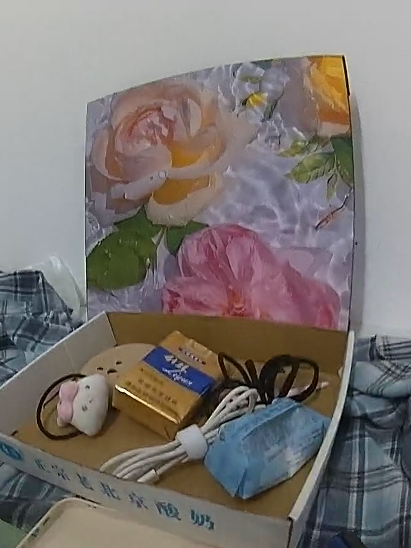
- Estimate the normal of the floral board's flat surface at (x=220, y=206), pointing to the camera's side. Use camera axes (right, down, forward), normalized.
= (-0.46, 0.01, -0.89)
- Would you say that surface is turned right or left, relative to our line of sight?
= left
